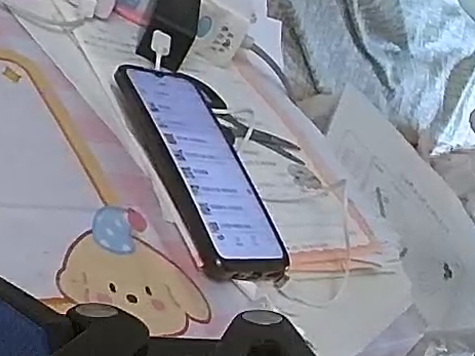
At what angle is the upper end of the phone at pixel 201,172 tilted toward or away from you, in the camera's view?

30 degrees away

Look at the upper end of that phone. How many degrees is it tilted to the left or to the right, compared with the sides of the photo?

28 degrees left

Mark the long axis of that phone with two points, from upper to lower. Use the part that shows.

134,56 and 259,291

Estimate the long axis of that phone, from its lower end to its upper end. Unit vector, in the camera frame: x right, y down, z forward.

[-0.48, -0.75, 0.45]

